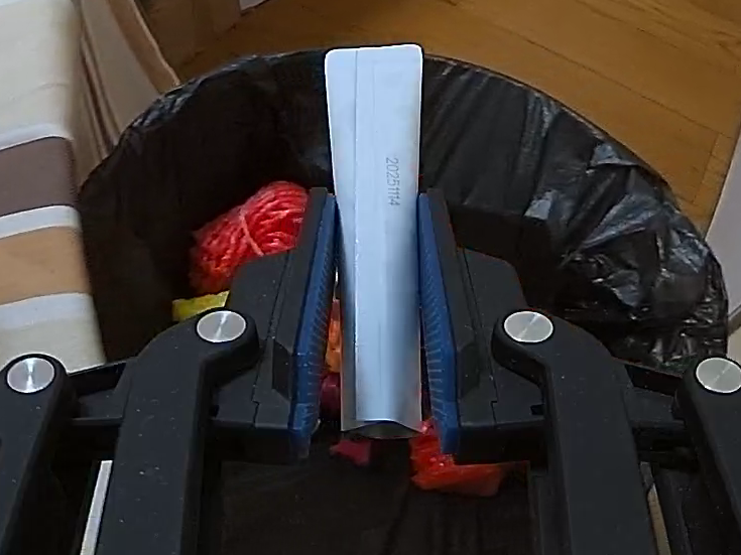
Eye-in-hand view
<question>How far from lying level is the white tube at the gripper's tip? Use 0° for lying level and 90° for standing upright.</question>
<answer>6°</answer>
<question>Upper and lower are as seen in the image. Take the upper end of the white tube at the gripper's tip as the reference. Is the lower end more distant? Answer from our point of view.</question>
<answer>no</answer>
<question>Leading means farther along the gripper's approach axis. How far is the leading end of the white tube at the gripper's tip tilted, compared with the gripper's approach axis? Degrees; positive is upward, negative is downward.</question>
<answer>34</answer>
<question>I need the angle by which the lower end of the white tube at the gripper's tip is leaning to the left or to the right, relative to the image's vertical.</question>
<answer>right by 1°</answer>
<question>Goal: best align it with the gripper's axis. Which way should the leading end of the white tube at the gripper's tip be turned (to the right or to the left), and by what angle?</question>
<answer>turn it right by 1°</answer>
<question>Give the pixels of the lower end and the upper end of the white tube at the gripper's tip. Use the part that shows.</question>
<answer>(383, 439) and (377, 45)</answer>
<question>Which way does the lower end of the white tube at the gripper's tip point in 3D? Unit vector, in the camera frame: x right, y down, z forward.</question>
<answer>x=0.01, y=0.94, z=-0.35</answer>
